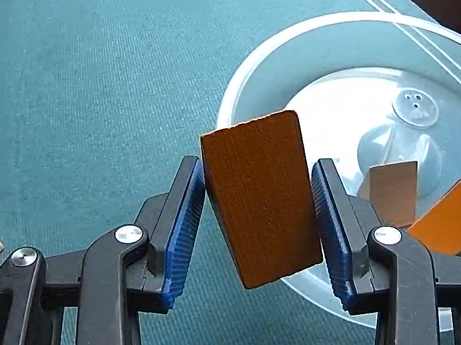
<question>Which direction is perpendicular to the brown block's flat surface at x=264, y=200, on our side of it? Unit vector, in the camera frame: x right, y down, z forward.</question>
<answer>[0.10, 0.21, -0.97]</answer>
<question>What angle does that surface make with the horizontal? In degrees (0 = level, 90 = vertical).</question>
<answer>42°.</answer>
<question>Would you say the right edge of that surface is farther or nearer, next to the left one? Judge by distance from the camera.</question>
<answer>Farther.</answer>
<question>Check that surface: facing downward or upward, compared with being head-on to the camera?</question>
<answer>Down.</answer>
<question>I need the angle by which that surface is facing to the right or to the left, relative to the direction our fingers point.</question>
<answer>10° right.</answer>
